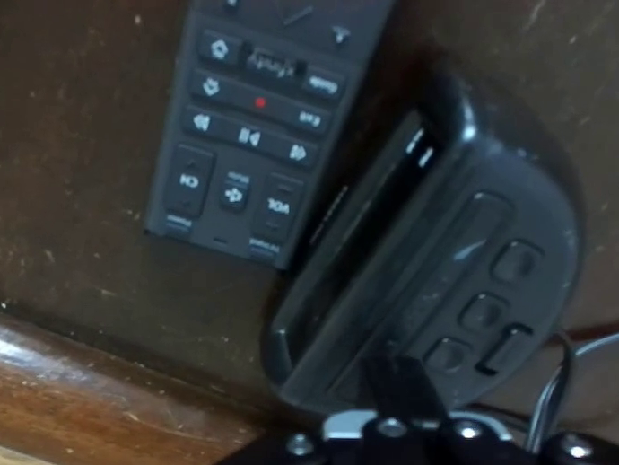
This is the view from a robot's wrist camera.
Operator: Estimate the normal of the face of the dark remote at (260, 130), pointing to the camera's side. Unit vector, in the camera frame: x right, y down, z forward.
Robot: x=-0.02, y=0.49, z=-0.87
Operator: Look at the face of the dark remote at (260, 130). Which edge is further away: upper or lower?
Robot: lower
